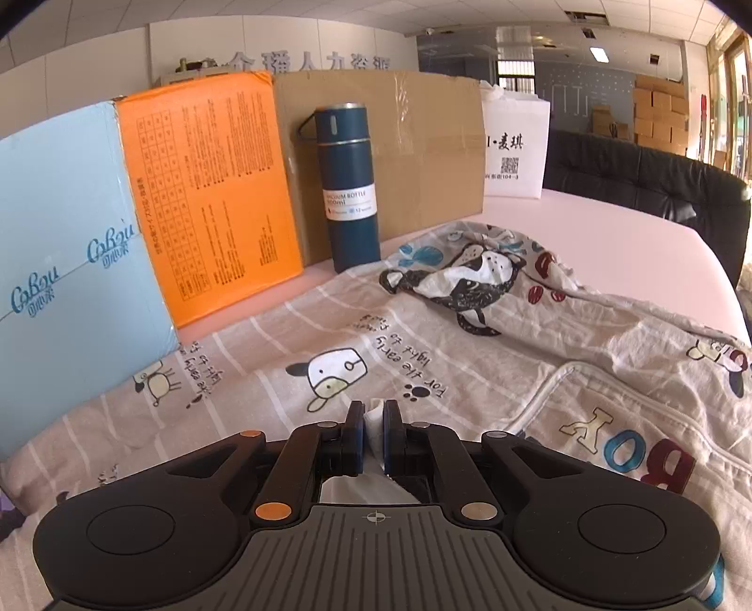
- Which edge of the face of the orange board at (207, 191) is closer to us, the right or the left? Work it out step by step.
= Normal (right, down, forward): x=0.64, y=0.32, z=-0.70
Result: left
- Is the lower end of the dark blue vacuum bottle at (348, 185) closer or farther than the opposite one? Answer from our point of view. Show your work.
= Ends: lower (359, 268); upper (337, 103)
Axis, upper to lower (right, down, forward): x=0.11, y=0.86, z=0.50
Result: farther
